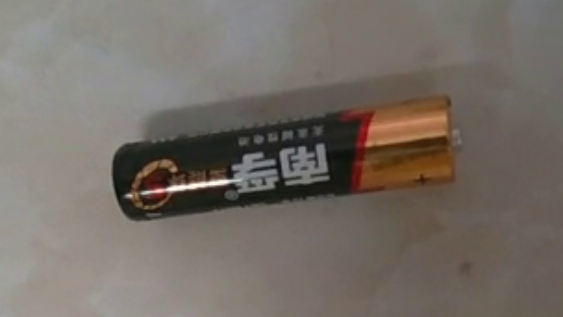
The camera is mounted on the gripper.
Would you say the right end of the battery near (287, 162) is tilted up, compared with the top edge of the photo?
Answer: yep
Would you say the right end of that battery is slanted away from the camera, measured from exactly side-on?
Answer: nope
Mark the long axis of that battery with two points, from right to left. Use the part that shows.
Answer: (460, 137) and (114, 188)
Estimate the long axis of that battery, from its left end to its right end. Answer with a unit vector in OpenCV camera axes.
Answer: [0.97, -0.15, -0.21]
